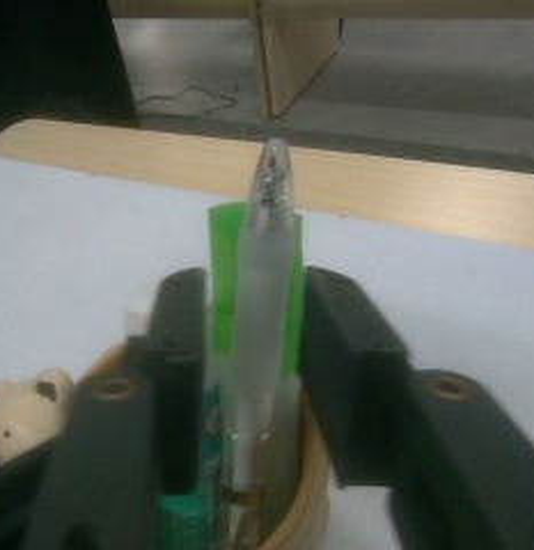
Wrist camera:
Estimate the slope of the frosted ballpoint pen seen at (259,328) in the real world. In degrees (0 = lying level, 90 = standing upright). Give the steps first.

Ends: lower (240,529); upper (277,140)
Axis, upper to lower (right, down, forward): x=-0.09, y=0.89, z=0.44
Up: x=-0.10, y=-0.70, z=-0.71
Result: 68°.

